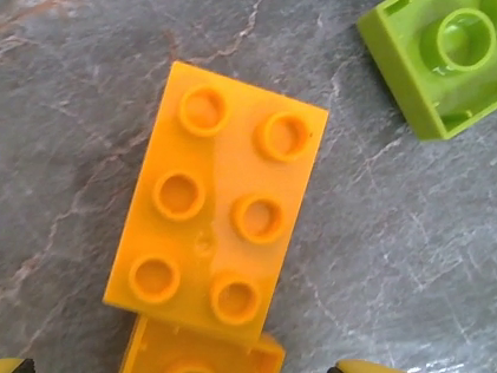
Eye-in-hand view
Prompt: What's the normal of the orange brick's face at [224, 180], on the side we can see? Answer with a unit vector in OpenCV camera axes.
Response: (0.24, 0.02, -0.97)

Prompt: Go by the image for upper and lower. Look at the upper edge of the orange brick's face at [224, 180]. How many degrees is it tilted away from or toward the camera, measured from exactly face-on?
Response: 0 deg

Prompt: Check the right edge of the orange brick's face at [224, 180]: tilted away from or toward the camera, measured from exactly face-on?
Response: away

